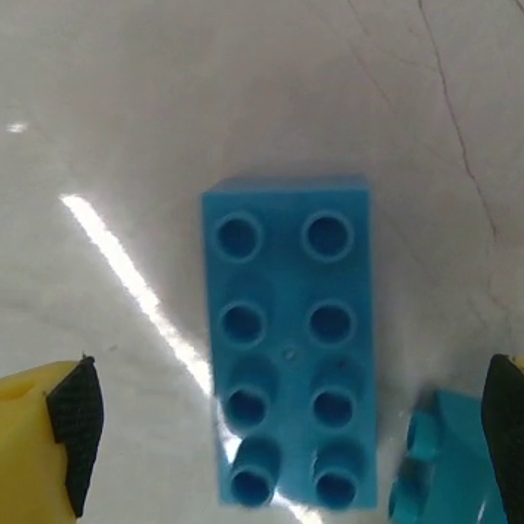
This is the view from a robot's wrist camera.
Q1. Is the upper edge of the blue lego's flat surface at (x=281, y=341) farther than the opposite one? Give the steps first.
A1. Normal (right, down, forward): [-0.15, 0.29, -0.94]
Result: No

